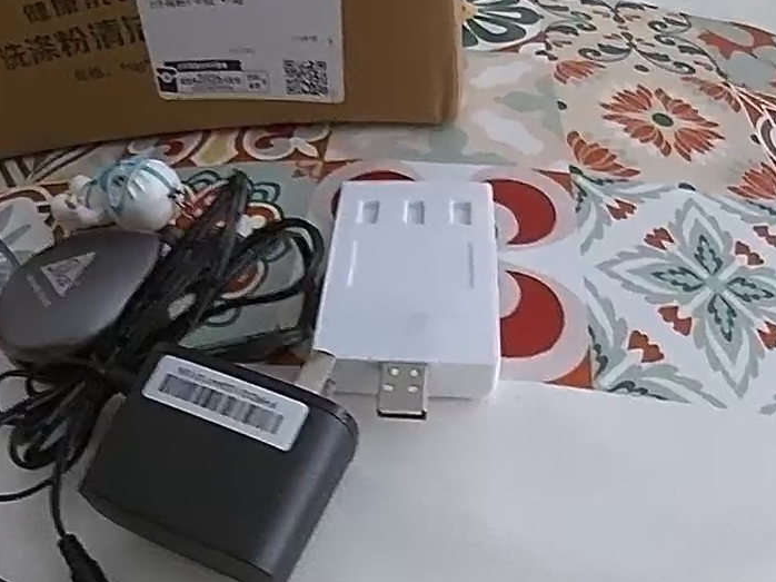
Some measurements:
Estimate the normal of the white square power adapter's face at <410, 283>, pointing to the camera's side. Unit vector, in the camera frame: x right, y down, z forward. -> x=-0.05, y=-0.69, z=-0.72
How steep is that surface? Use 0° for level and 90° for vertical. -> 1°.
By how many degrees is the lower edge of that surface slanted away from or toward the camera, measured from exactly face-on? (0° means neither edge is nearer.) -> Toward by 45°.
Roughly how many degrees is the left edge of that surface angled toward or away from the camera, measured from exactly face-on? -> Away by 2°.
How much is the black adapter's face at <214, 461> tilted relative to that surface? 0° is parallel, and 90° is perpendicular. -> 12°.
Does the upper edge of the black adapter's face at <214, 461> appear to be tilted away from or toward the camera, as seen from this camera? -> Away.
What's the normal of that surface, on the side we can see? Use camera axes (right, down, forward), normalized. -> x=0.01, y=-0.53, z=-0.85
